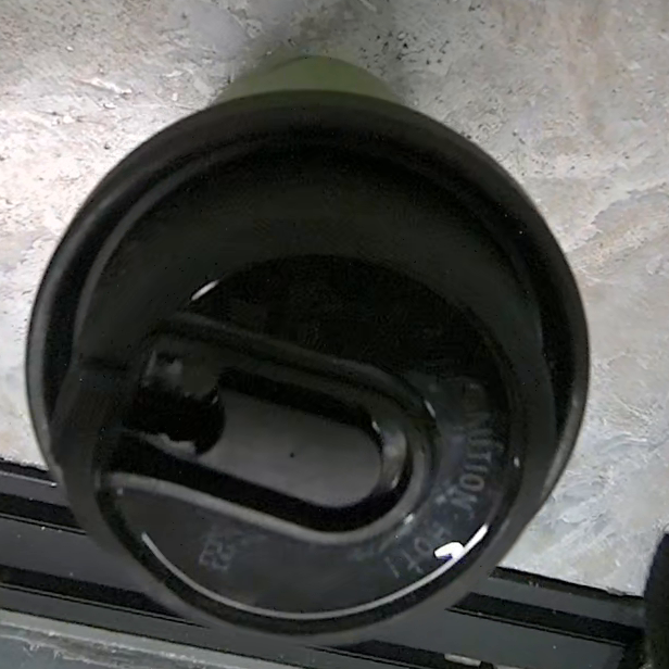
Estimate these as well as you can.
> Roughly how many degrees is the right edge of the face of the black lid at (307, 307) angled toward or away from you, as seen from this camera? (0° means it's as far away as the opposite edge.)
away by 2 degrees
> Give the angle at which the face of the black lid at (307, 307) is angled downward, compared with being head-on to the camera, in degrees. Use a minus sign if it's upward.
30
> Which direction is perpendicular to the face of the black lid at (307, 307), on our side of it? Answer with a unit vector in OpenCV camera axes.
[0.06, 0.53, -0.85]
